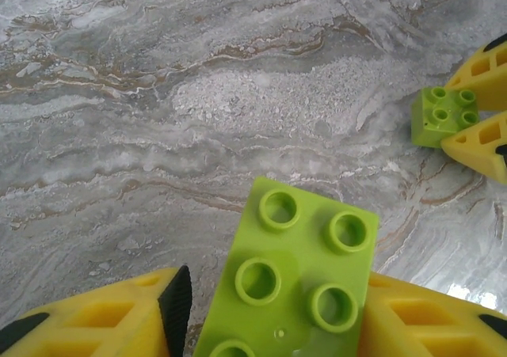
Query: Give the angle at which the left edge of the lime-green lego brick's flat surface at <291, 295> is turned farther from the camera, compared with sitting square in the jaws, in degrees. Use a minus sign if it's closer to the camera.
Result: -3
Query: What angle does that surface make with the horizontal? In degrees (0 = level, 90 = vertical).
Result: 4°
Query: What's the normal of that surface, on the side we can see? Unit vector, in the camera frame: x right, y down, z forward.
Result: x=0.03, y=-0.31, z=-0.95
